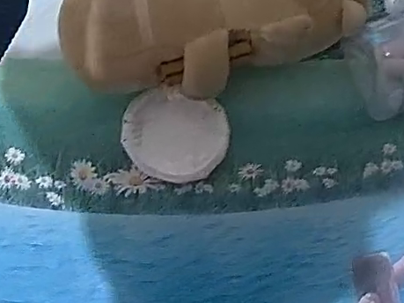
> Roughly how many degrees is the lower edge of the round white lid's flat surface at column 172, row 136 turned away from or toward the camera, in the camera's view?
toward by 1°
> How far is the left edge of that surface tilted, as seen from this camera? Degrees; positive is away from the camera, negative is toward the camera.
4
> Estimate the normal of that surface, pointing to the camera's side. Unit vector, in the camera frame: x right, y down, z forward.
[-0.01, 0.00, -1.00]
